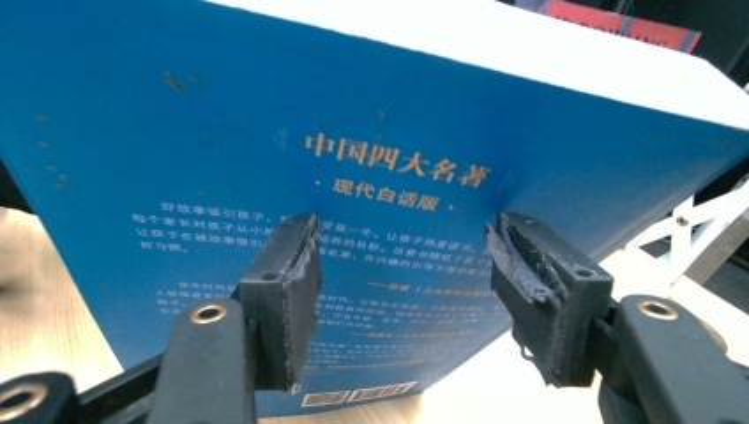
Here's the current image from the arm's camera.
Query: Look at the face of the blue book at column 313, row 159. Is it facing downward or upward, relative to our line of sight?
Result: Downward
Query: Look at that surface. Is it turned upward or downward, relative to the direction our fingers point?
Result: Downward
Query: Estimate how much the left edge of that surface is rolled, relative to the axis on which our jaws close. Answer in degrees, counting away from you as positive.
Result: -3
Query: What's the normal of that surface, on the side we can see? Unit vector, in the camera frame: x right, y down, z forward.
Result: x=0.06, y=0.74, z=-0.68
